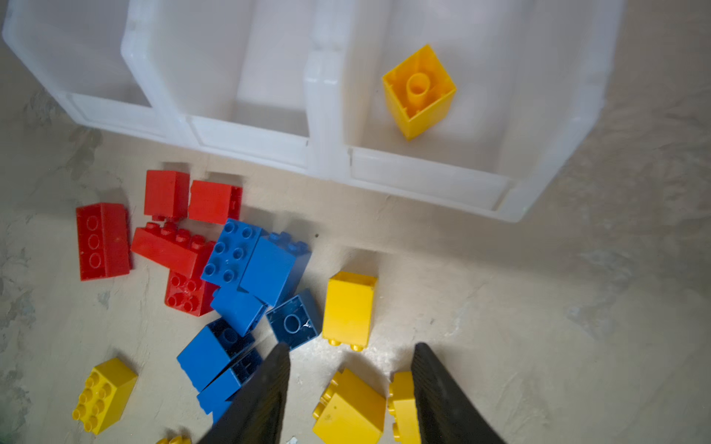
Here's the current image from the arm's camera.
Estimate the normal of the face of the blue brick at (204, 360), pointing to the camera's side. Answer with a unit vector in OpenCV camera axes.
x=-0.21, y=-0.01, z=-0.98
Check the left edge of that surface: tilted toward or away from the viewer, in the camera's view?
away from the viewer
